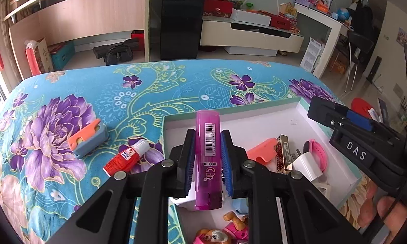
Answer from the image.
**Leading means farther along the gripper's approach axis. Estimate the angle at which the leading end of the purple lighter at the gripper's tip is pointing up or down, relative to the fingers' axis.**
44° up

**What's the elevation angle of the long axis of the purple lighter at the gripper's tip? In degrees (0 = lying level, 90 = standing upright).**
19°

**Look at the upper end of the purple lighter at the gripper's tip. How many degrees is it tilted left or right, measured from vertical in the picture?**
0°

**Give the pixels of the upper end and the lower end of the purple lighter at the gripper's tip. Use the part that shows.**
<207, 110> and <208, 210>

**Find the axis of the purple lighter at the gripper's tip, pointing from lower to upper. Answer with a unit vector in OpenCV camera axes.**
[0.00, -0.94, 0.34]

